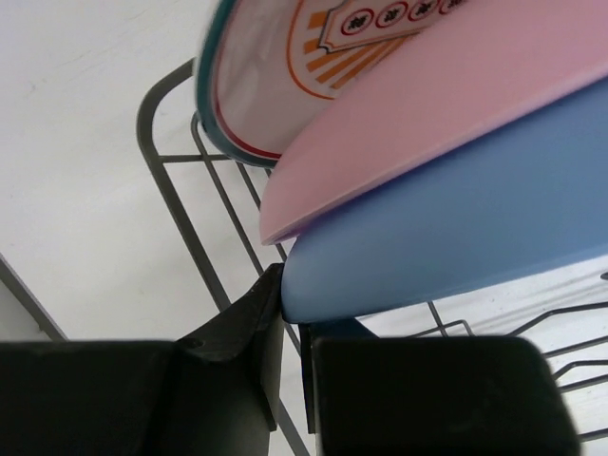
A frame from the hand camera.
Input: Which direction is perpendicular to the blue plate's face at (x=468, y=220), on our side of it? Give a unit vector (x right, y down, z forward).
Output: (-0.62, -0.06, -0.78)
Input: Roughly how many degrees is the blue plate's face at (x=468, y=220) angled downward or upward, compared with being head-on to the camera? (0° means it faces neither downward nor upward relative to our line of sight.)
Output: Upward by 4 deg
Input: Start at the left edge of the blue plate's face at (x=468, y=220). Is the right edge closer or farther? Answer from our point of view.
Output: Closer
